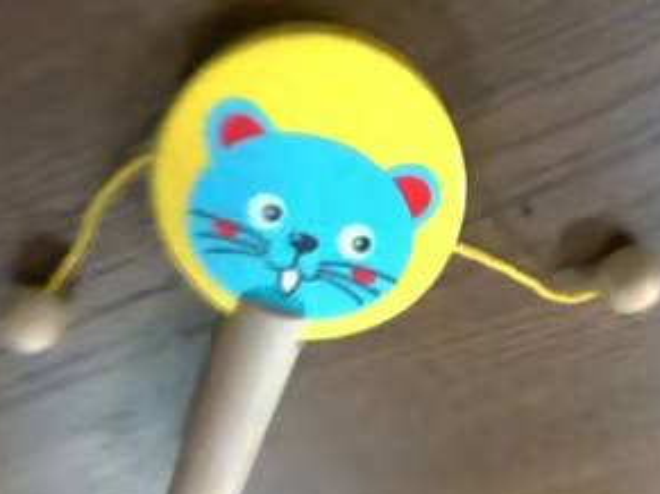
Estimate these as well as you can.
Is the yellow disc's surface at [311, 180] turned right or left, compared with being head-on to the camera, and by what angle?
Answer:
left by 2°
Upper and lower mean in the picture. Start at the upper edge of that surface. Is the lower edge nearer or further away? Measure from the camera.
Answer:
further away
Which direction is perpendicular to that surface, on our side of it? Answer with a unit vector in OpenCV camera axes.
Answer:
(-0.01, 0.40, -0.92)
